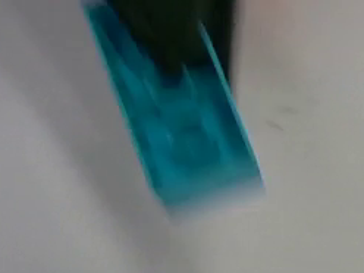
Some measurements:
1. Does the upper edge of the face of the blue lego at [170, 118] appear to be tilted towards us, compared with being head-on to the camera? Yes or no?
No
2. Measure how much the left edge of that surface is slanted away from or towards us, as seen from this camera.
19 deg away
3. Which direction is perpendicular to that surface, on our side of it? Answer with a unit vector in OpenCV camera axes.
x=-0.30, y=-0.33, z=-0.90
